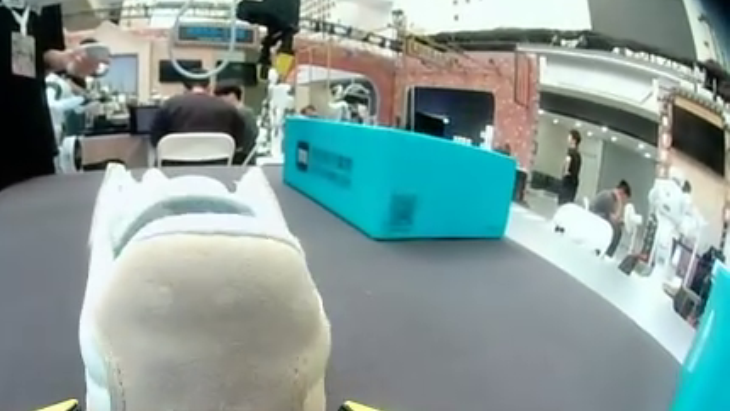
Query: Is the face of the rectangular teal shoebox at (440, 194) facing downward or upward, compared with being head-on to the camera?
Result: down
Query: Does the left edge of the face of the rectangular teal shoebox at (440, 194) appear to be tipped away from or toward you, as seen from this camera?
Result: toward
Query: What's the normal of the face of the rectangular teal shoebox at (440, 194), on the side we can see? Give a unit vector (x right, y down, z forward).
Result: [0.53, 0.26, -0.81]
